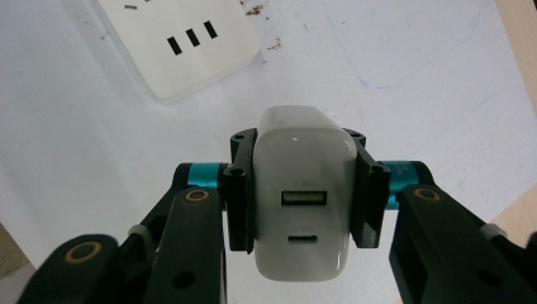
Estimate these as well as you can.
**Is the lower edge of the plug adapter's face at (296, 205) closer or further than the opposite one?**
Further.

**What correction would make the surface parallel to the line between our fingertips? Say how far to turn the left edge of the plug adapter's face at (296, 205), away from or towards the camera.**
Turn it 1° towards the camera.

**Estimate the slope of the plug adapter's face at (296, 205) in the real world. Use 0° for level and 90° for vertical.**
21°.

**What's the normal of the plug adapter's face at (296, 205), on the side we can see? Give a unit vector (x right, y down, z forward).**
(-0.01, 0.24, -0.97)

